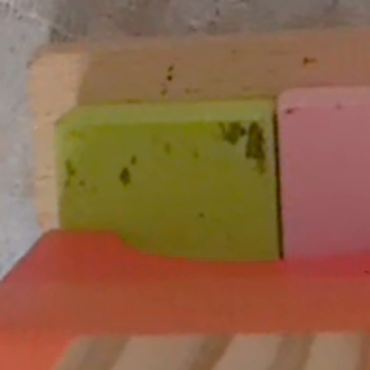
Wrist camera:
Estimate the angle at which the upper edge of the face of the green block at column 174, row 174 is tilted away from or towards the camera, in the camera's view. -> 3 degrees away
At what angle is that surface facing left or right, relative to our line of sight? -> 11 degrees left
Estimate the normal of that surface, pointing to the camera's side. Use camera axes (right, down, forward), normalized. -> [-0.18, -0.04, -0.98]
